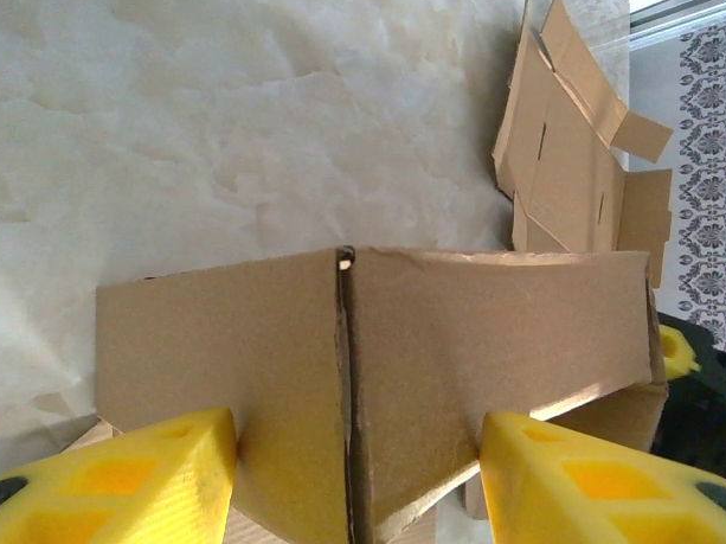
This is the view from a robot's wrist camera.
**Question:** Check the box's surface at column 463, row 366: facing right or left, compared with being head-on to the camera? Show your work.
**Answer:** Normal (right, down, forward): x=0.68, y=-0.06, z=-0.73
Result: right

